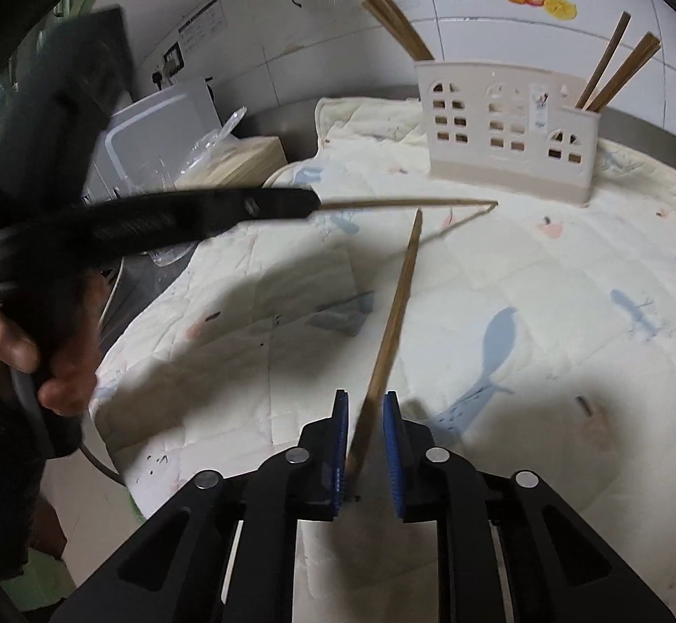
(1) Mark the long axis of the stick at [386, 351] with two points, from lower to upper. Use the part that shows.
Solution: [346, 491] and [421, 210]
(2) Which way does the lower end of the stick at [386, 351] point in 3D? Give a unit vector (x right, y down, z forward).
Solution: [-0.31, 0.72, -0.62]
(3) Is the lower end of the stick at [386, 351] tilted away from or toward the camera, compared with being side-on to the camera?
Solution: Toward the camera.
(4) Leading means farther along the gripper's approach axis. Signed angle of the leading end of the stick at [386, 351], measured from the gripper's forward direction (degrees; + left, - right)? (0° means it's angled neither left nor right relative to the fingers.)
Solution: -19
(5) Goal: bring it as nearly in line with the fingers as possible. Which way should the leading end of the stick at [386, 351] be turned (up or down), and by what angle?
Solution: Turn it 36° down.
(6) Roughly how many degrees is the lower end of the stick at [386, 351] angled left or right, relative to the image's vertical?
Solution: 15° left.
